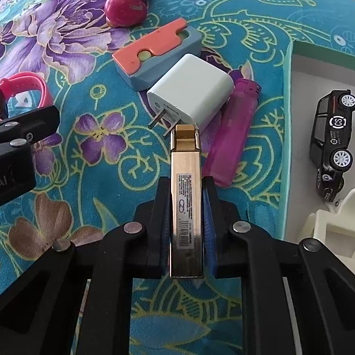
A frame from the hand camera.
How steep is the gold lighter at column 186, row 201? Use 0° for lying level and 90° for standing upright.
8°

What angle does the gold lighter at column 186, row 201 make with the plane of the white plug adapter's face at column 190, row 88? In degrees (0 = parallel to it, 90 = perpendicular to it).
9°

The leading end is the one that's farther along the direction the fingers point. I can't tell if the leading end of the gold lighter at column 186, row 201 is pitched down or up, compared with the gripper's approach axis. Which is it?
up

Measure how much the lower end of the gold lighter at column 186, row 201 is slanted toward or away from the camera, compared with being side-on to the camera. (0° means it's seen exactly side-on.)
19° toward the camera

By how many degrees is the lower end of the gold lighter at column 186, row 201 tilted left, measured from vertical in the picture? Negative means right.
-1

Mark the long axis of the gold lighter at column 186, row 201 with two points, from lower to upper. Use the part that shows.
column 188, row 277 and column 184, row 124

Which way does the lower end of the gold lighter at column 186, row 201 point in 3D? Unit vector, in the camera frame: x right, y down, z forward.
[0.01, 0.92, -0.39]

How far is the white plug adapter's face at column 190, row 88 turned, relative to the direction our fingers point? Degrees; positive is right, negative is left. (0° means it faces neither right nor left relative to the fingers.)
-2

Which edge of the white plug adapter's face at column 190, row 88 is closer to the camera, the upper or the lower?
the lower edge

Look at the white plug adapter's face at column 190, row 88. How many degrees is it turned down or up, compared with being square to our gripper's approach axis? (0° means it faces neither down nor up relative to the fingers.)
42° up

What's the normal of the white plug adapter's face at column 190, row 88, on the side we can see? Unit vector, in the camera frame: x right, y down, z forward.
[-0.04, -0.24, -0.97]

